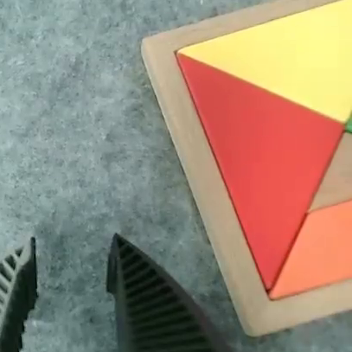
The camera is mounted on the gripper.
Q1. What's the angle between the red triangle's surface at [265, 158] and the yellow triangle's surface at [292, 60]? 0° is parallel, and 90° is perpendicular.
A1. 0°

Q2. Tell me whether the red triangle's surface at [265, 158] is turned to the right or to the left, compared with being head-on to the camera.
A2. right

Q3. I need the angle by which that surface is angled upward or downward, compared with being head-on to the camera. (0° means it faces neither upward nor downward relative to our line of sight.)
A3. 14° up

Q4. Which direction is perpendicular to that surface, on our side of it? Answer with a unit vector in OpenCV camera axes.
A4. (0.24, -0.19, -0.95)

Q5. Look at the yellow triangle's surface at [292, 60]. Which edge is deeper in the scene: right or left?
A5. right

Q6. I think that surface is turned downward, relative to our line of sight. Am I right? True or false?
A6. false

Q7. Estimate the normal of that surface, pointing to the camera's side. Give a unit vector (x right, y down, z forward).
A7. (0.23, -0.19, -0.95)

